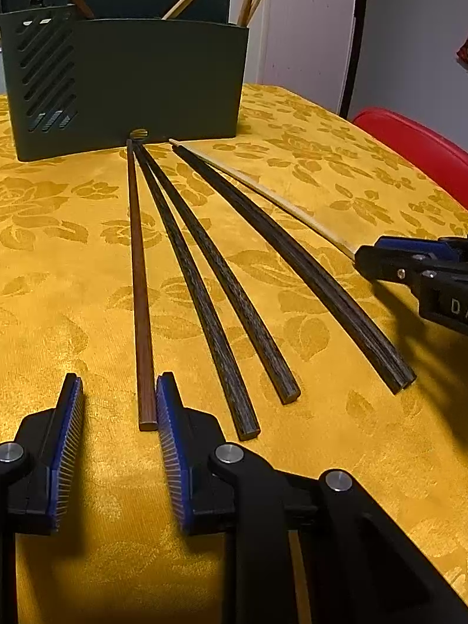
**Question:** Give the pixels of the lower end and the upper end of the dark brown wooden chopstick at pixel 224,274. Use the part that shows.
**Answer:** 293,400 and 145,152

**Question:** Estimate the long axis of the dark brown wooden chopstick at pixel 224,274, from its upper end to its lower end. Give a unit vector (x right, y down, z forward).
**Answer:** [0.39, 0.71, -0.58]

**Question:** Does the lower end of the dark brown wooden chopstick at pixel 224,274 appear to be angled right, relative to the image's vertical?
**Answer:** yes

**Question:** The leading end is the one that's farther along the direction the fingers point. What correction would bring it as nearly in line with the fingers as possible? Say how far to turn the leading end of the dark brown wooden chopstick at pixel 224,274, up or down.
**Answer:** turn it 29 degrees down

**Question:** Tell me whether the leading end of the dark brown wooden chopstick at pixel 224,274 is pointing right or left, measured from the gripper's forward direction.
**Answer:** left

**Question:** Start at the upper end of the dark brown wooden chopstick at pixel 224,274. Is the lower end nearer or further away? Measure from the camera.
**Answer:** nearer

